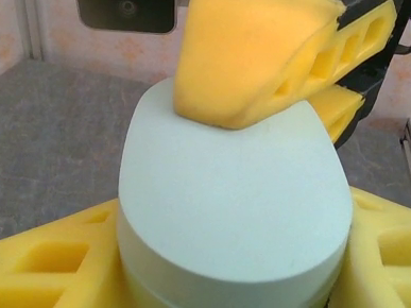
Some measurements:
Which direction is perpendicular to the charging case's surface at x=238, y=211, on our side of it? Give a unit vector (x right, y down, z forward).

(0.08, -0.72, -0.69)

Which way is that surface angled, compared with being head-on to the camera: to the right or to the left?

Right

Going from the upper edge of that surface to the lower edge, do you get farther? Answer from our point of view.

No

